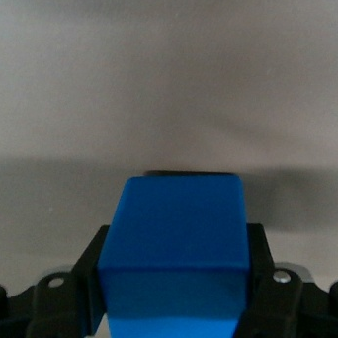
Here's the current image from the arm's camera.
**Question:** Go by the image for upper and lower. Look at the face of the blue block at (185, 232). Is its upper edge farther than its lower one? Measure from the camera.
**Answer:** yes

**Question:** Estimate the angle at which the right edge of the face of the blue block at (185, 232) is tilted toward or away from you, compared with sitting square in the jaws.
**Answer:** toward by 2°

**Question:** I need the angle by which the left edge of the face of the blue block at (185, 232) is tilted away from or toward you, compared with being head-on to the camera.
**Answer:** away by 7°

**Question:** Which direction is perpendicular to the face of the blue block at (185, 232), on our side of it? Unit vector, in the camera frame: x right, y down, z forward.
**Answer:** x=-0.10, y=-0.81, z=-0.58

